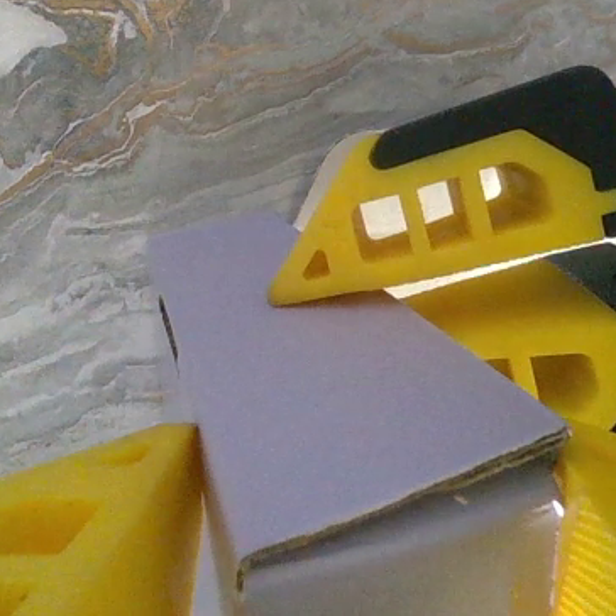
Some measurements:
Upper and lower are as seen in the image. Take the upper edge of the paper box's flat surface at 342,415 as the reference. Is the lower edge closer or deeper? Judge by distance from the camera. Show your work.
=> Normal (right, down, forward): (-0.14, -0.91, -0.39)
Result: closer
